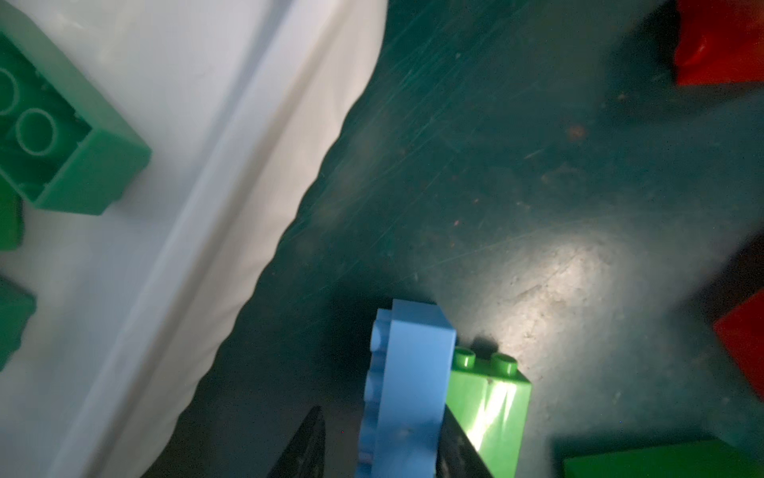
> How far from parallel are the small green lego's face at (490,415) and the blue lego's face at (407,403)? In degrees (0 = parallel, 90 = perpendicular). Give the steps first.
Normal (right, down, forward): (-0.01, 0.01, -1.00)
Other normal: (0.01, -0.02, -1.00)
Result: 2 degrees.
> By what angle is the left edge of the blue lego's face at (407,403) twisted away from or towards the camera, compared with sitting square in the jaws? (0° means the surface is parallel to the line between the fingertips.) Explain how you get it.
Normal (right, down, forward): (0.01, -0.02, -1.00)
Line between the fingertips: (1.00, 0.00, 0.03)
Result: Away from the camera by 1 degree.
